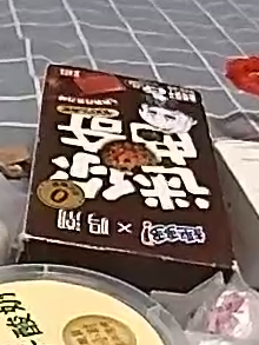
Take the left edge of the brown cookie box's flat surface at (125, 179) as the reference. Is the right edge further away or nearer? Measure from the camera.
Further away
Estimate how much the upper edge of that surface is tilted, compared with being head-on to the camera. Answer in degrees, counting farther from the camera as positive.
54
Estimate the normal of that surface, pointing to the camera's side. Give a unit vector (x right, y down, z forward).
(0.20, -0.80, -0.57)
